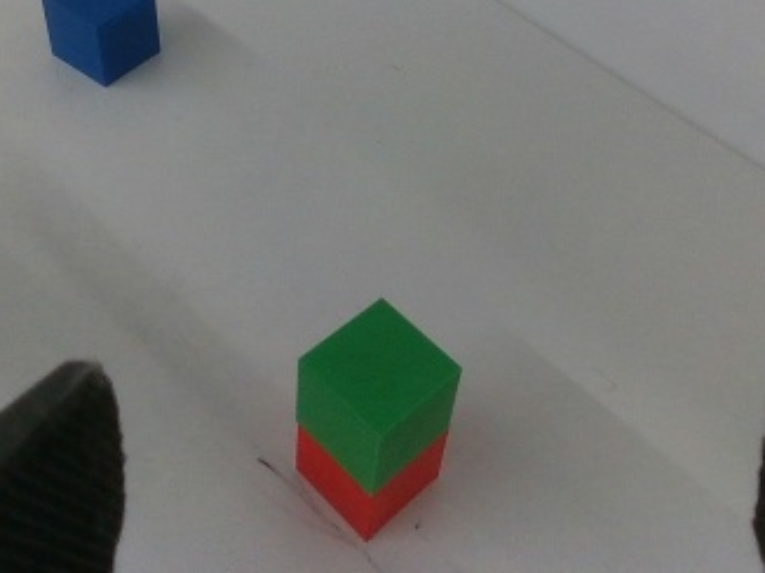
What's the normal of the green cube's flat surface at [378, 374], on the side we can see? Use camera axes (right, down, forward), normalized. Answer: x=0.11, y=-0.54, z=-0.83
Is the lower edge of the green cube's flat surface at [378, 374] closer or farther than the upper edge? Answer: closer
